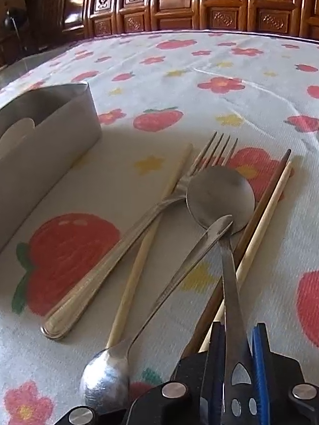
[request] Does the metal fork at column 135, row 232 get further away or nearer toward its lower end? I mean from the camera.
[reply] nearer
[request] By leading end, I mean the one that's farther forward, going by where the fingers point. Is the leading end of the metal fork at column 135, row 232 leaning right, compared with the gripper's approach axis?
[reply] yes
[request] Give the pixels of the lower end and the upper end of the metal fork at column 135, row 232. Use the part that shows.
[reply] column 47, row 338 and column 234, row 135
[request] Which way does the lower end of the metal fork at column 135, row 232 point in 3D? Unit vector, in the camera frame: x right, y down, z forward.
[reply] x=-0.60, y=0.63, z=-0.49
